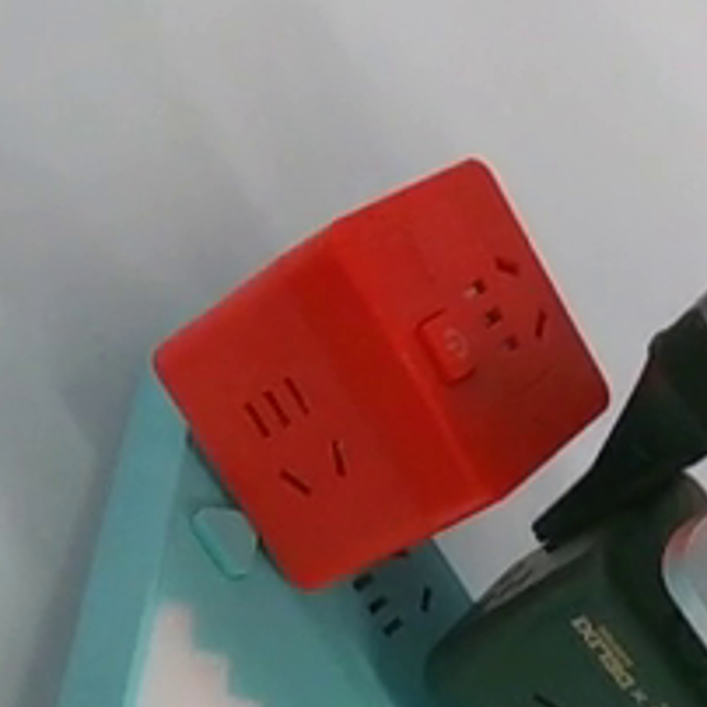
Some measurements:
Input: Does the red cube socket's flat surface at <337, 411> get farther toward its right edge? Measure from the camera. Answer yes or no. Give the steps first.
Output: Normal (right, down, forward): [-0.53, 0.33, -0.78]
Result: no
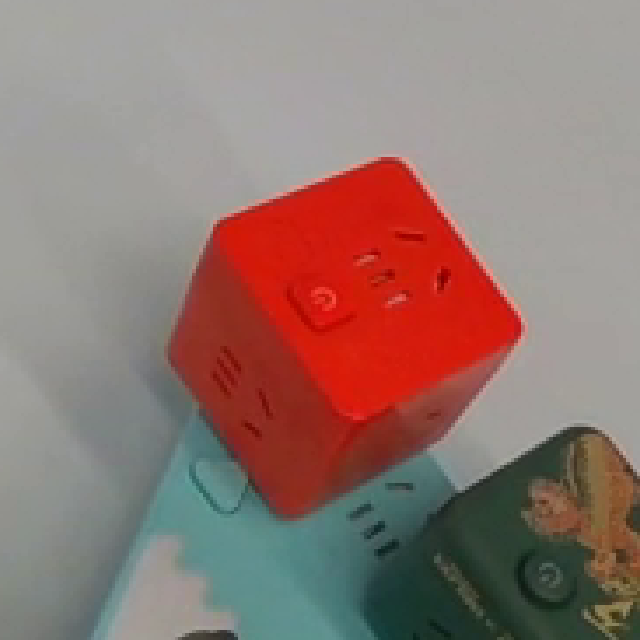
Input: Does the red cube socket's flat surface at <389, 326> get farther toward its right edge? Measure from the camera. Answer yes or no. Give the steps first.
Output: Normal (right, down, forward): [0.25, -0.48, -0.84]
Result: yes
